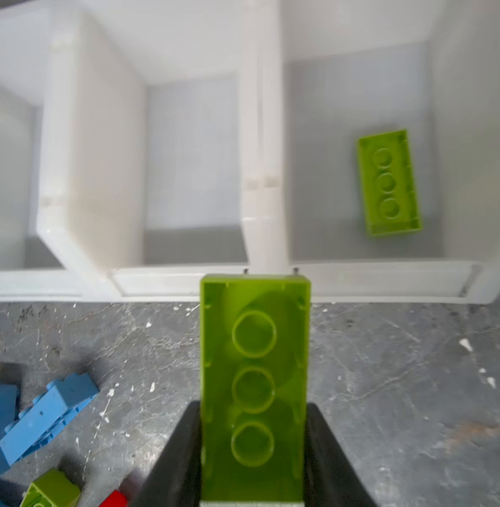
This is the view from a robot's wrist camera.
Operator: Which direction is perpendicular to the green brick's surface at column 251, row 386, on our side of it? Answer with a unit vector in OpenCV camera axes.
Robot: [-0.04, 0.01, -1.00]
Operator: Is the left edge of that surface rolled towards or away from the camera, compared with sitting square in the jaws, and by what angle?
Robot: Away by 2 degrees
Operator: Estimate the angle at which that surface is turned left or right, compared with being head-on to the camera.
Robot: Left by 2 degrees
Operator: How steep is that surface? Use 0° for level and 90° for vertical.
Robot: 11 degrees
